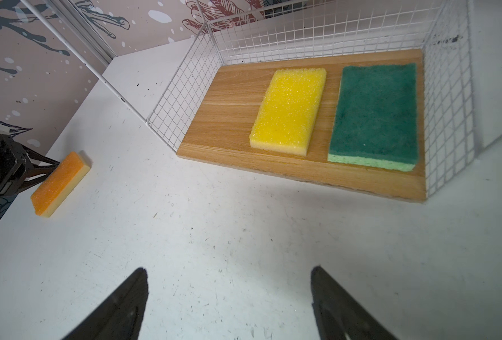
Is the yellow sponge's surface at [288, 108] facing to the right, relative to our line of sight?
nope
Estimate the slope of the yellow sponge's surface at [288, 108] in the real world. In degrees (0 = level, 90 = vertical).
2 degrees
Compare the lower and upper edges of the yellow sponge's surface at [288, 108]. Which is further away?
upper
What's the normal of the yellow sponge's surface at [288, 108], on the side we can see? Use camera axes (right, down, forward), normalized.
[-0.24, -0.47, -0.85]
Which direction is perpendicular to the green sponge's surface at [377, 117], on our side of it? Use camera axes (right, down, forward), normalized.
[-0.26, -0.48, -0.84]
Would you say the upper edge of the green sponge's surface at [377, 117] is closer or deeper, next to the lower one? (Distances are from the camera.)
deeper
